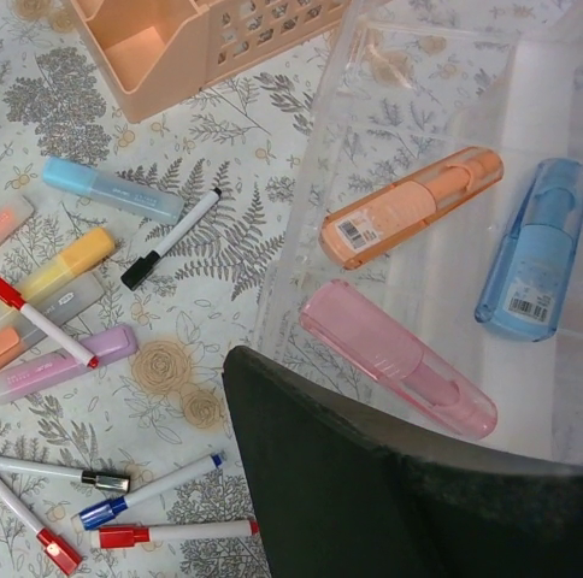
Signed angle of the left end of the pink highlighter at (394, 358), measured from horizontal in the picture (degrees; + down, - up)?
-38
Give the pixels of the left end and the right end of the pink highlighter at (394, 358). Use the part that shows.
(313, 295) and (490, 432)
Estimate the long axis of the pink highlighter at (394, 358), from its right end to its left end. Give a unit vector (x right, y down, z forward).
(-0.77, -0.64, 0.00)
